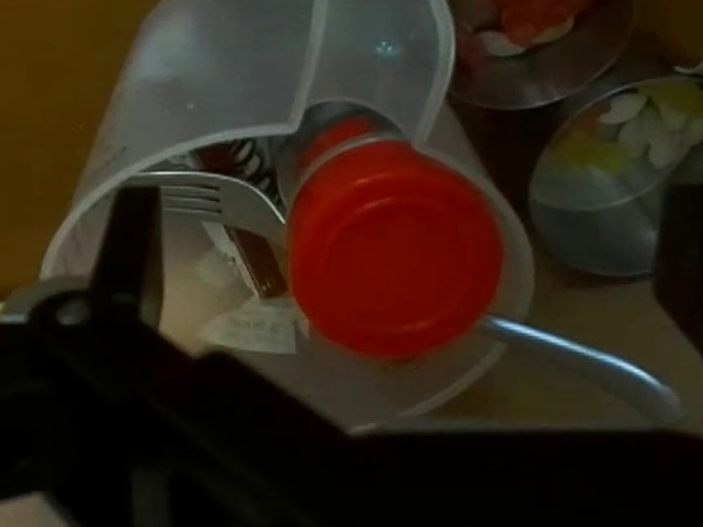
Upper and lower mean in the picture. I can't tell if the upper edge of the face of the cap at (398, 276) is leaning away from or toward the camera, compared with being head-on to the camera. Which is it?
Toward the camera
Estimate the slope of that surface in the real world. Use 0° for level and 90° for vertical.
8 degrees
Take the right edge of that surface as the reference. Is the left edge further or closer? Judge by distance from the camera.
Closer
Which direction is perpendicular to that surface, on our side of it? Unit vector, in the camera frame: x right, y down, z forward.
x=0.11, y=0.61, z=-0.78
